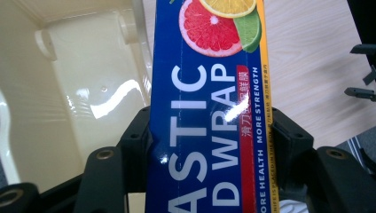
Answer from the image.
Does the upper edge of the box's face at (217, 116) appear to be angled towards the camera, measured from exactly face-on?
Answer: No.
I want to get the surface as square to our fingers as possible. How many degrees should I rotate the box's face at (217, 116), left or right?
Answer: Turn it 2° left.
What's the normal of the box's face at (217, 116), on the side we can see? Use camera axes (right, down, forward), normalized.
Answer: x=0.03, y=-0.21, z=-0.98
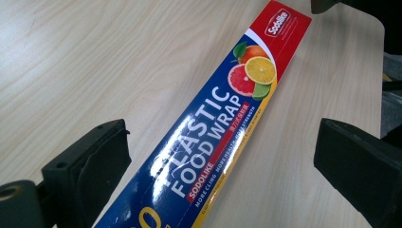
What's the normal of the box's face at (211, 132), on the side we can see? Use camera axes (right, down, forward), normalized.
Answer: x=0.11, y=-0.43, z=-0.90
